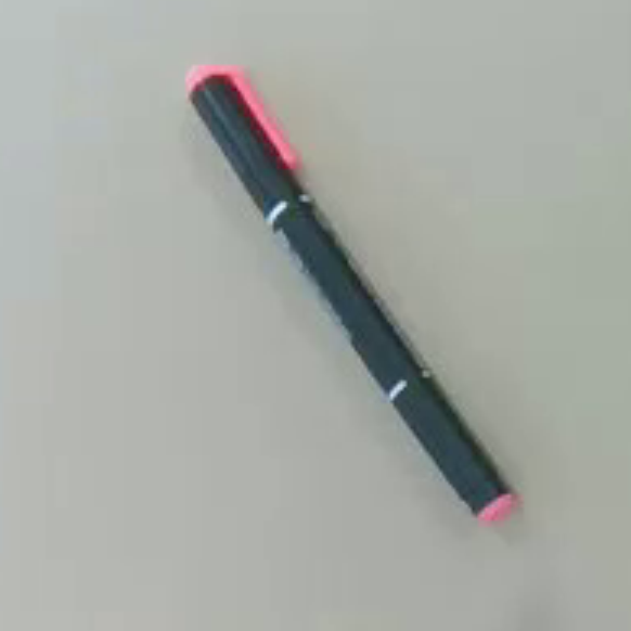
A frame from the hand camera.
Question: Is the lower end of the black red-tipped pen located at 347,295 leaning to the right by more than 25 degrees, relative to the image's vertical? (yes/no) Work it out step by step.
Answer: Ends: lower 501,519; upper 200,67
Result: yes

